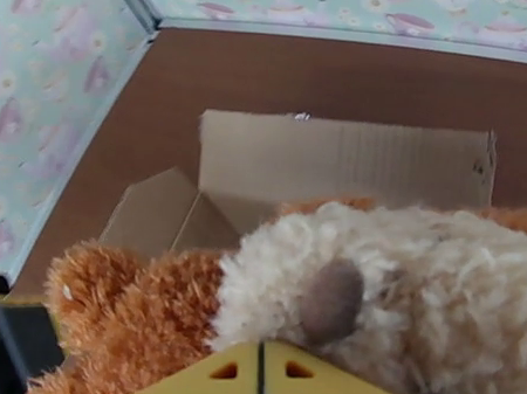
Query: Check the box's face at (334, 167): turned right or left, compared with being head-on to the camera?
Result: Left
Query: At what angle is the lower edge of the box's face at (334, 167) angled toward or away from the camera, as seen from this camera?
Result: 4 degrees away
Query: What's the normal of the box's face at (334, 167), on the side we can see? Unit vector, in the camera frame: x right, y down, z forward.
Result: x=-0.44, y=0.11, z=-0.89
